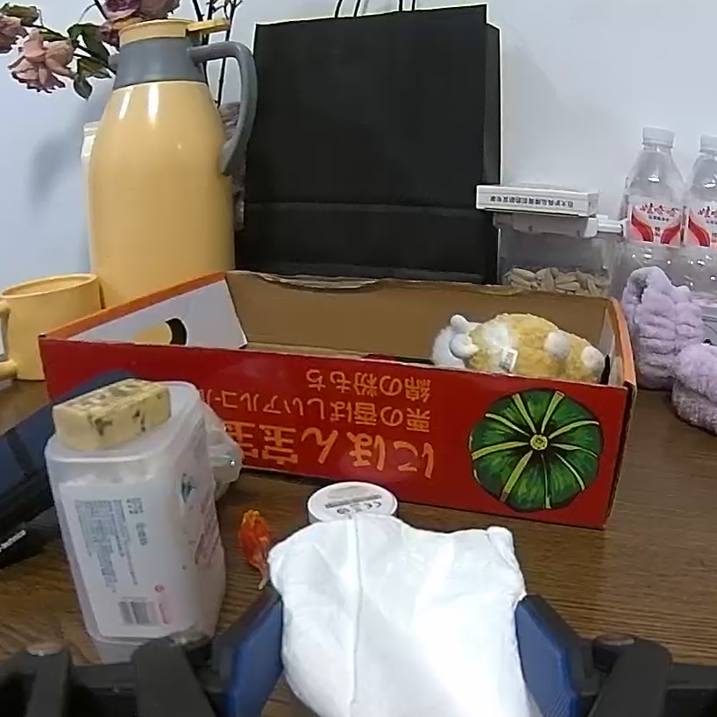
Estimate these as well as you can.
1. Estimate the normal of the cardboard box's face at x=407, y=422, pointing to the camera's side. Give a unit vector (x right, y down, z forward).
[-0.33, 0.30, -0.90]
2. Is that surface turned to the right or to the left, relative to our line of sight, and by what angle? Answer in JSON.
{"direction": "left", "degrees": 16}
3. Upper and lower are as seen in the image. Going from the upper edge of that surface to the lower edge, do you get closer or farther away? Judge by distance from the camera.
farther away
